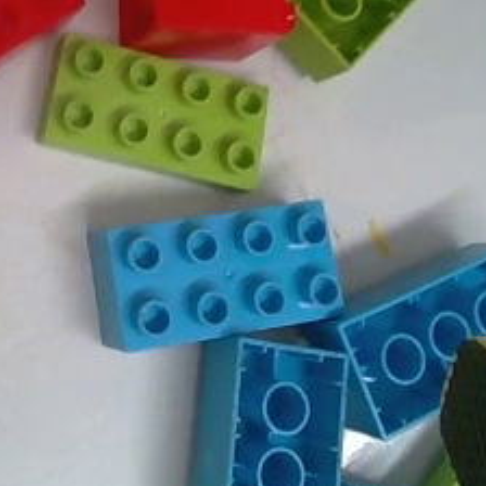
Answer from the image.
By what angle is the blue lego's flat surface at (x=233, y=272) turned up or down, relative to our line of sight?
up by 2 deg

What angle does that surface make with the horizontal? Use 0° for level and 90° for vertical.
2 deg

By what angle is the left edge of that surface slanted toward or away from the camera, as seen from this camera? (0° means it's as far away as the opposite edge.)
toward by 24 deg

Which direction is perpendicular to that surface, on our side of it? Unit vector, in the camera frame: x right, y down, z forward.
x=0.42, y=-0.06, z=-0.90

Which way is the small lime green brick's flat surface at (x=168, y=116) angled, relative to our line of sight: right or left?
right

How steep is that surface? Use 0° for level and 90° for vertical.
1 deg

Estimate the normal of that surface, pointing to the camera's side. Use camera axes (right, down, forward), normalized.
x=0.43, y=-0.05, z=-0.90

